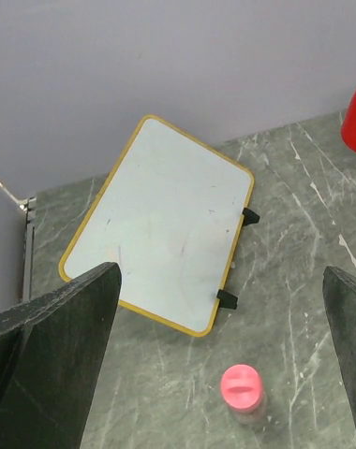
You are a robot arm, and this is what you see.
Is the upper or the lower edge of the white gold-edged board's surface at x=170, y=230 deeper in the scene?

Upper.

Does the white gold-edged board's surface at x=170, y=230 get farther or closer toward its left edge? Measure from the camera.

Closer.

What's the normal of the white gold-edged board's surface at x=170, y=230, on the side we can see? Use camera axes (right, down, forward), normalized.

[0.35, -0.38, -0.86]

